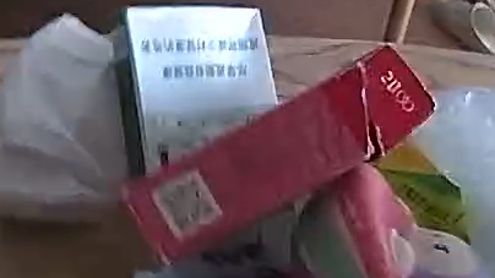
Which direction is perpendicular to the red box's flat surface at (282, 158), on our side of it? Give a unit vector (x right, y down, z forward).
x=0.07, y=-0.25, z=-0.96
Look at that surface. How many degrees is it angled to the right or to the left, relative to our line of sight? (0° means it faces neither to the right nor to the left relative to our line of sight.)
Right by 7°
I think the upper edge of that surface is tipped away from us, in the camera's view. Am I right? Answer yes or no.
Yes
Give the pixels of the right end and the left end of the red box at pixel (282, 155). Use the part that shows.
(422, 78) and (142, 234)
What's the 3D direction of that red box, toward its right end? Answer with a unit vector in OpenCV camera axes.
x=0.85, y=-0.49, z=0.19
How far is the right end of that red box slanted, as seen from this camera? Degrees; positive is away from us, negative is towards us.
13
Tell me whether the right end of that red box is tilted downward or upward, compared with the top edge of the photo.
Up
